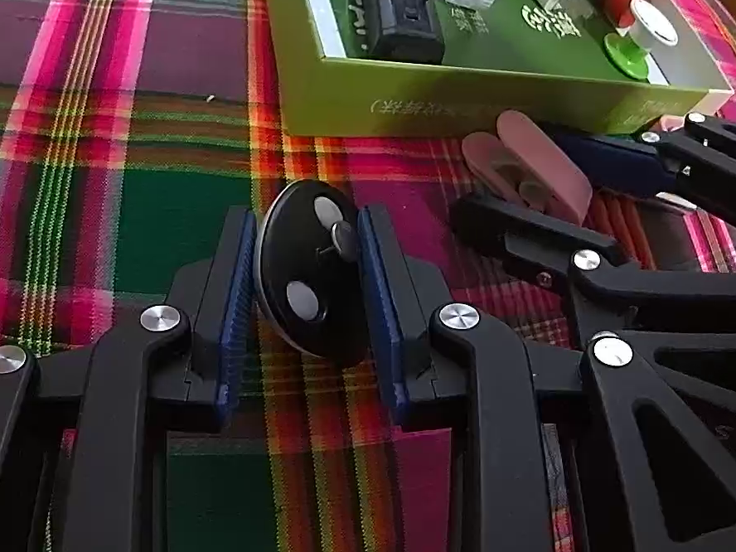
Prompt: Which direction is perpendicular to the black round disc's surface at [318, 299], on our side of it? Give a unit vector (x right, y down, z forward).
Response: x=0.60, y=-0.05, z=-0.80

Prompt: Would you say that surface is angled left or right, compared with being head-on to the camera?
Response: right

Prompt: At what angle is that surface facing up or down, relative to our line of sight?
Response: 0°

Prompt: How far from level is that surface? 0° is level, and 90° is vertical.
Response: 22°

